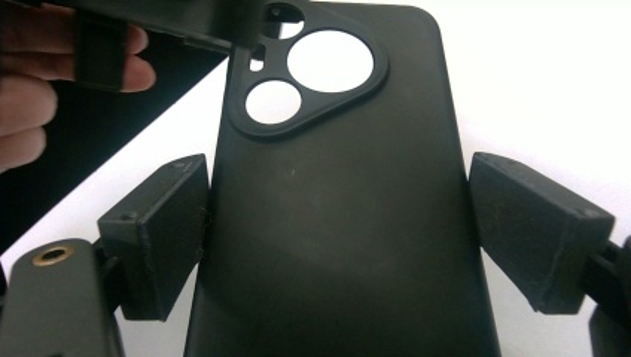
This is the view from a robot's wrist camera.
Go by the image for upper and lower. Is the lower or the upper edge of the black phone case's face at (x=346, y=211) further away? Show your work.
Normal (right, down, forward): (0.01, -0.35, -0.94)
Result: The upper edge.
